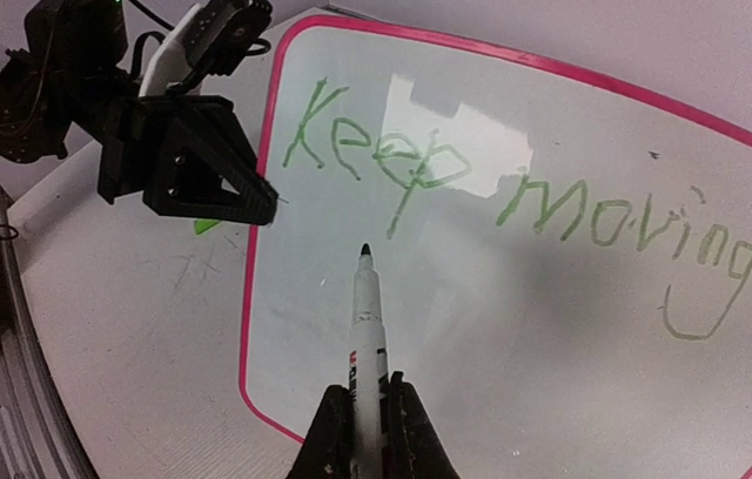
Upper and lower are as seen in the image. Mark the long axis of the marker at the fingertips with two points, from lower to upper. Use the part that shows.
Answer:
<371, 478> and <366, 244>
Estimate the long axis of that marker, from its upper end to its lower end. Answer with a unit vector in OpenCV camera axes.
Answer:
(0.03, 0.58, -0.81)
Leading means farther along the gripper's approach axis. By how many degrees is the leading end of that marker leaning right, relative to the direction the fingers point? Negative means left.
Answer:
-1
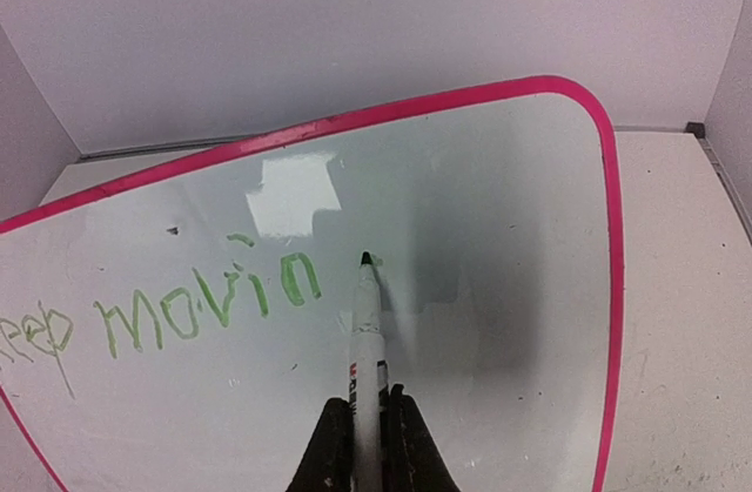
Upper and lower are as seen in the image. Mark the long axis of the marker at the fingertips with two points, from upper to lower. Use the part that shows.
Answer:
<366, 251> and <369, 491>
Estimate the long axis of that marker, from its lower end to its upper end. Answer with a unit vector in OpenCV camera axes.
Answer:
(-0.03, -0.47, 0.88)
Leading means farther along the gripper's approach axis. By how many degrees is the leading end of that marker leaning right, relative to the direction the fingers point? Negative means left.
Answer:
0
